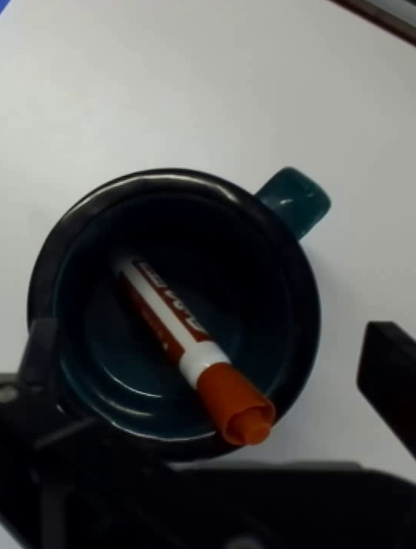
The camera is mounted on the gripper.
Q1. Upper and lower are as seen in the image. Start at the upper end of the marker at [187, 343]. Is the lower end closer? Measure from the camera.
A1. Yep.

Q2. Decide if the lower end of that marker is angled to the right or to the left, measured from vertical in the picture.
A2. Right.

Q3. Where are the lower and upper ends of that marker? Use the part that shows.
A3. [262, 441] and [117, 253]

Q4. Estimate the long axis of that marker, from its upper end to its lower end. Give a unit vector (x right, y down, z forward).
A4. x=0.48, y=0.50, z=-0.72

